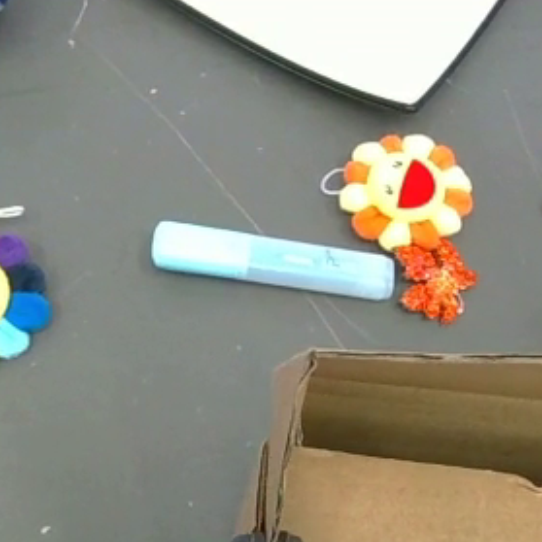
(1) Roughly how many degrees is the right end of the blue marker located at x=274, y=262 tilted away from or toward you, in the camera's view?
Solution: 6 degrees away from me
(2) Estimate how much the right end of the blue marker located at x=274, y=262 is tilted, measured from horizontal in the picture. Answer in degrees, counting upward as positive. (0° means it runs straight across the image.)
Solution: -9
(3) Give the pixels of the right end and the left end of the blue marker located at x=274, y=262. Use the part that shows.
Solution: x=394, y=282 and x=153, y=243
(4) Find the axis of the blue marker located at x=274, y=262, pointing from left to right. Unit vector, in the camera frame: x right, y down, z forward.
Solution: (0.98, 0.15, 0.11)
